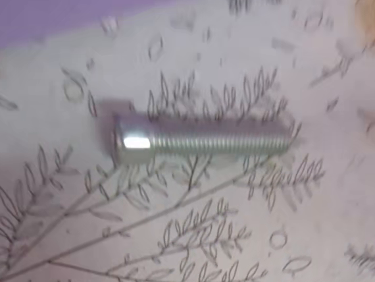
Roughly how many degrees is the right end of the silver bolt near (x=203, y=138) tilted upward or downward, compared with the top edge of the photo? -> 0°
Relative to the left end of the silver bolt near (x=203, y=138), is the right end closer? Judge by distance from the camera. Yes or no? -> No
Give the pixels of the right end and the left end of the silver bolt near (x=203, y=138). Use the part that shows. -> (x=292, y=138) and (x=113, y=138)
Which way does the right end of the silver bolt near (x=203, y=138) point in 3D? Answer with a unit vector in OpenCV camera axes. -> (0.93, -0.01, 0.37)
